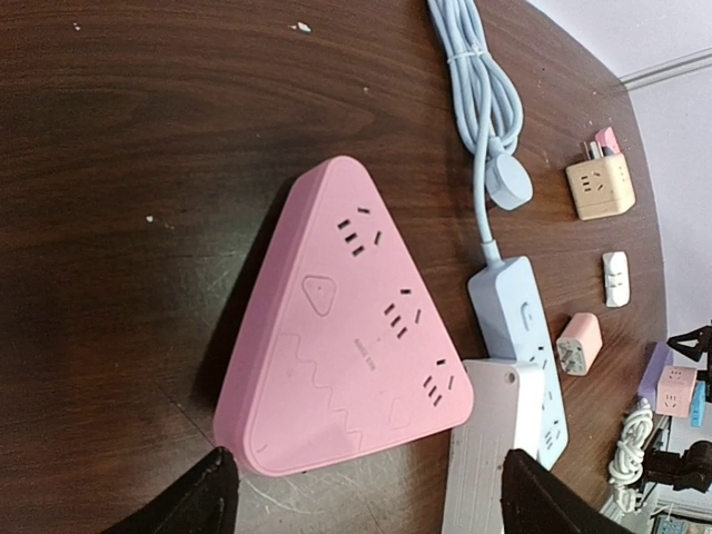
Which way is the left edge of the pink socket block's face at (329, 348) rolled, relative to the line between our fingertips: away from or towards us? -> Towards
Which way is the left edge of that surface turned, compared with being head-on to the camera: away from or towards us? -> Towards
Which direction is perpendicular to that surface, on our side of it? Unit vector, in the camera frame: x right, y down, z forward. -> (0.64, -0.19, -0.74)
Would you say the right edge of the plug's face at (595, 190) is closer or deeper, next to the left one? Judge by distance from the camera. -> Closer
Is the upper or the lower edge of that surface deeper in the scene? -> Lower
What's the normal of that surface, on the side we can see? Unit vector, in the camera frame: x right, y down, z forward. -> (-0.79, 0.33, -0.52)
